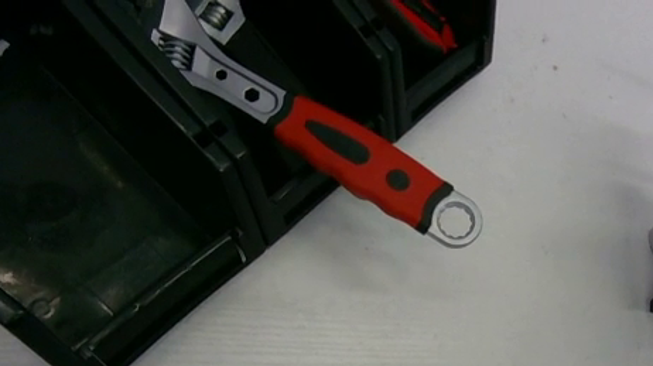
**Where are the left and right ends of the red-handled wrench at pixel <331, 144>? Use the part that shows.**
<150, 32> and <478, 235>

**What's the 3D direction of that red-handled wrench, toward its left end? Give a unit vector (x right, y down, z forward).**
(-0.82, -0.49, 0.29)

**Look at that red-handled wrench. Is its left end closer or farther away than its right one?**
farther away

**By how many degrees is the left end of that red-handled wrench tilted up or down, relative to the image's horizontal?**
up by 32°

